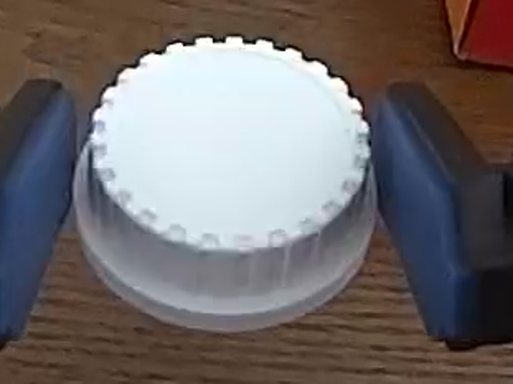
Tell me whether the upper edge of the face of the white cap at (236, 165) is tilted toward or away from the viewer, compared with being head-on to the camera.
Away from the viewer
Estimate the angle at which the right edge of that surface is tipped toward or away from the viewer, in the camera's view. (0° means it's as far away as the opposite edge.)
2 deg away from the viewer
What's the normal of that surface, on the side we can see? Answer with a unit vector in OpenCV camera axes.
x=0.05, y=-0.58, z=-0.81
